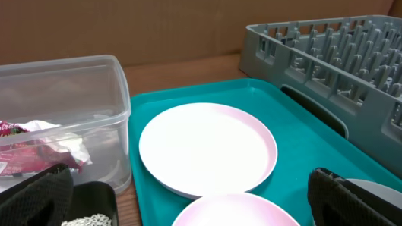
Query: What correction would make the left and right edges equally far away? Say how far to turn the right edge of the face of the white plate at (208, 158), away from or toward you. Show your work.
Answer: Normal (right, down, forward): [0.04, -0.81, -0.58]
Result: Turn it toward me by 5 degrees.
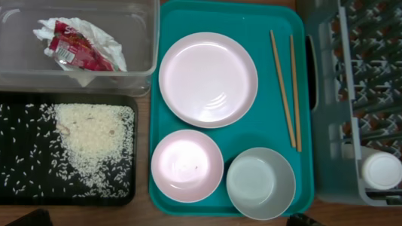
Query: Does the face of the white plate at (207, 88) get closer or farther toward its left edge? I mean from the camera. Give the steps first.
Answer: Normal (right, down, forward): [0.19, -0.20, -0.96]
Result: Closer.
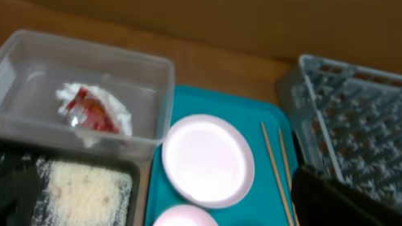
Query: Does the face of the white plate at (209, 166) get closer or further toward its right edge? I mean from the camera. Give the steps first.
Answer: Normal (right, down, forward): [0.30, -0.49, -0.82]
Result: Further.
